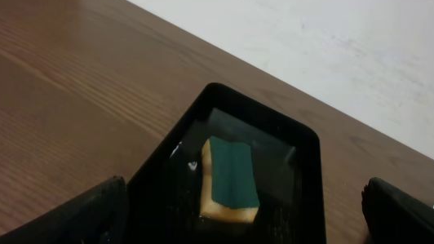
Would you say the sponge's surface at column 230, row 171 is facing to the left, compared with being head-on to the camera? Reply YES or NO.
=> NO
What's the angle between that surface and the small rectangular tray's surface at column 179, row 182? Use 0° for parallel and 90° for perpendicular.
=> 4°.
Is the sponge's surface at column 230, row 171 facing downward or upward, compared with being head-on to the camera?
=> Upward.
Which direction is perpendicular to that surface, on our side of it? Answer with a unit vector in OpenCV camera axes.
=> (0.31, -0.69, -0.65)
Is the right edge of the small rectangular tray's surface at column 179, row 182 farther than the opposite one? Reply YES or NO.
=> YES
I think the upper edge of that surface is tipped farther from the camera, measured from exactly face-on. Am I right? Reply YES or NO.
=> YES
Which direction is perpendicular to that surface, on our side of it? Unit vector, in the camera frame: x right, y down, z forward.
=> (0.34, -0.72, -0.60)
